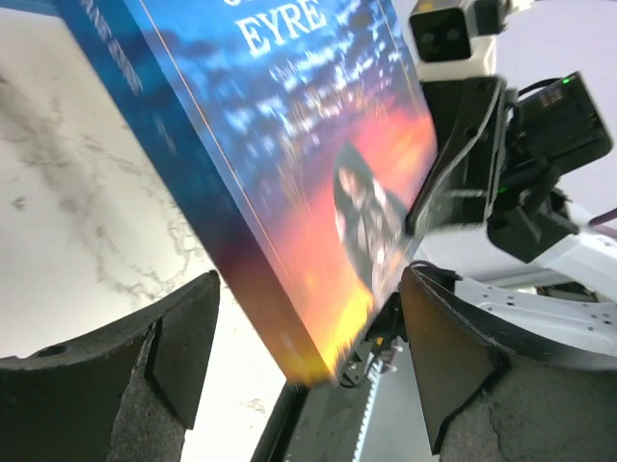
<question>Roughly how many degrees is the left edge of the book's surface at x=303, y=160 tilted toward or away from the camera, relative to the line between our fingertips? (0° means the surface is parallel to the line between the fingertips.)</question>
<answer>Toward by 51°.</answer>
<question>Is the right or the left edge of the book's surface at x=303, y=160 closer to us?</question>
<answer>Left.</answer>
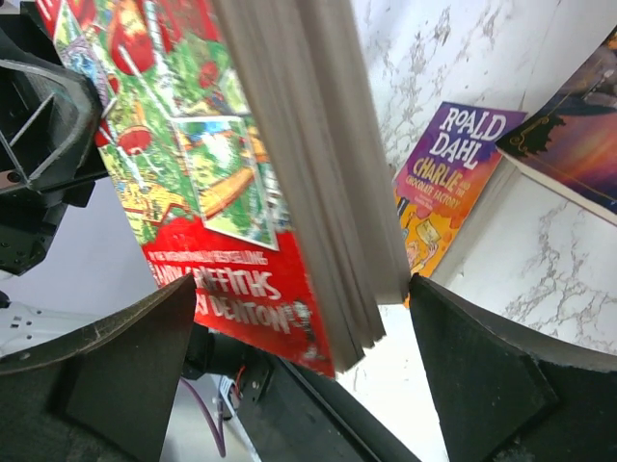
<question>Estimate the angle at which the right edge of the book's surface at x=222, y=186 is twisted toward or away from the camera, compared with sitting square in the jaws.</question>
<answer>Toward by 42°.</answer>
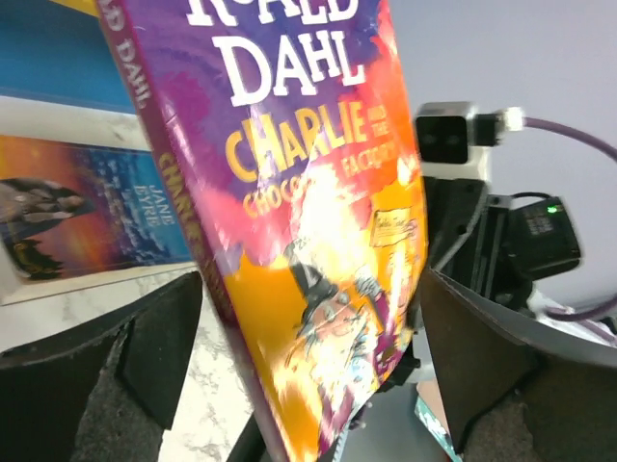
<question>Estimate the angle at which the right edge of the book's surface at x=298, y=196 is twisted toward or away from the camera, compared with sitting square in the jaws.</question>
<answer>Away by 44°.</answer>
